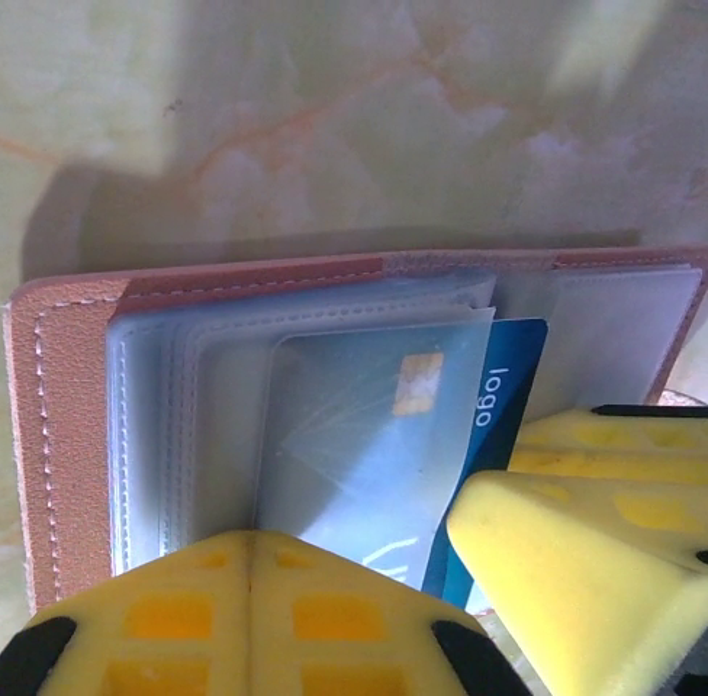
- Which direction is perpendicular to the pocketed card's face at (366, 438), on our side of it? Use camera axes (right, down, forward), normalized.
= x=0.53, y=0.38, z=-0.76
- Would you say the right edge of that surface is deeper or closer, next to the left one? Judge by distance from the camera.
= Deeper
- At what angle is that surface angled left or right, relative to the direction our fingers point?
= Right by 23°
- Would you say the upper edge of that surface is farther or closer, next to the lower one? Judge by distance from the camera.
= Closer
